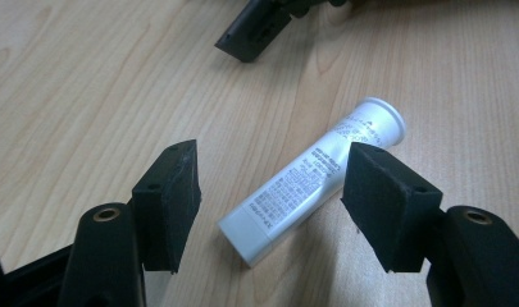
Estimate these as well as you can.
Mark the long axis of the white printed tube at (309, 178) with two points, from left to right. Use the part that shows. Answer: (236, 249) and (386, 101)
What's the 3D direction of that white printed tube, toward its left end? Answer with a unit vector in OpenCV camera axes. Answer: [-0.71, 0.63, -0.30]
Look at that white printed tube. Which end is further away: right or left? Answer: right
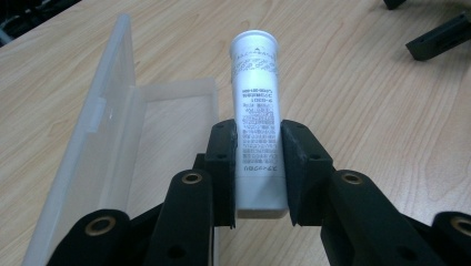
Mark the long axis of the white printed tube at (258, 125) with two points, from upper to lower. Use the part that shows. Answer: (253, 30) and (263, 218)
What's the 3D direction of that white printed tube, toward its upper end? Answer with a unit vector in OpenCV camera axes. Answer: [-0.01, -0.92, 0.38]
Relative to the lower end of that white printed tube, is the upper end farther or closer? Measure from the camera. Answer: farther
